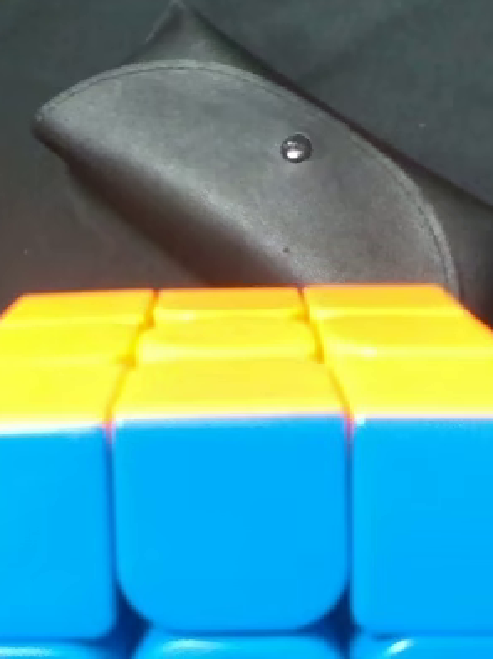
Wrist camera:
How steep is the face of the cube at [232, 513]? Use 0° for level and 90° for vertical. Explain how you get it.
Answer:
Normal (right, down, forward): (0.00, 0.22, -0.98)
Up: (-0.31, -0.01, -0.95)
Result: 22°.
